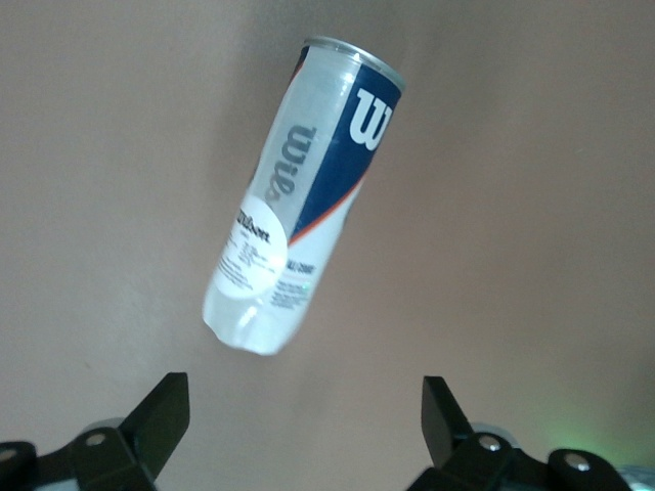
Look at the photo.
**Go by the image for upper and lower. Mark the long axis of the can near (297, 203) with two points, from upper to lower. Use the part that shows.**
(357, 47) and (241, 350)

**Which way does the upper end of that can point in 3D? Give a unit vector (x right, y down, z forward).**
x=0.37, y=-0.91, z=-0.18

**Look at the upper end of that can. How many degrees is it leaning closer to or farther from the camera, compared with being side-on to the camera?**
closer by 7 degrees

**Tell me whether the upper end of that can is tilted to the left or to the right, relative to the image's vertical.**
right

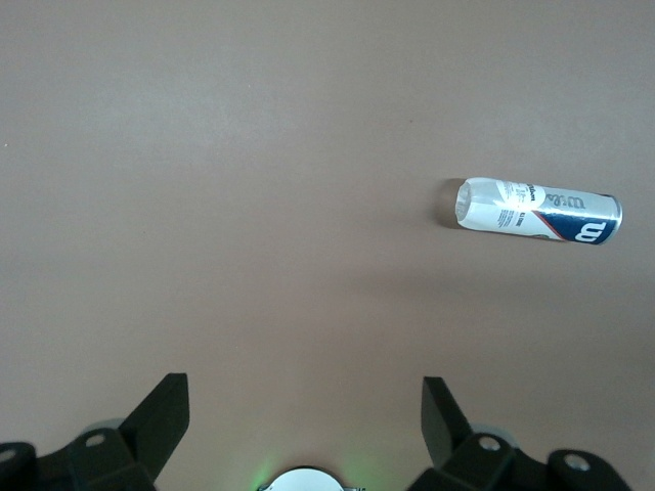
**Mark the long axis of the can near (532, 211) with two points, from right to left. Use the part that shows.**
(620, 224) and (456, 200)

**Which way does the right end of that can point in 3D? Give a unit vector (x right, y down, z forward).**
x=0.99, y=0.14, z=0.00

